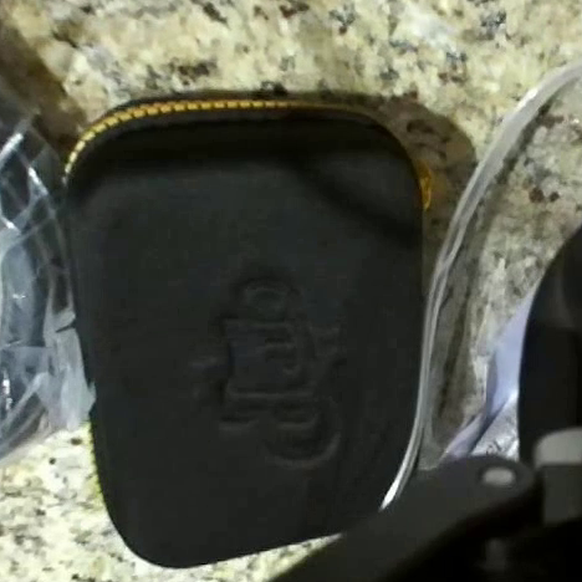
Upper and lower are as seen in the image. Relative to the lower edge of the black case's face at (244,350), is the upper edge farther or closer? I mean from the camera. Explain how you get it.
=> Normal (right, down, forward): x=0.11, y=0.31, z=-0.94
Result: closer
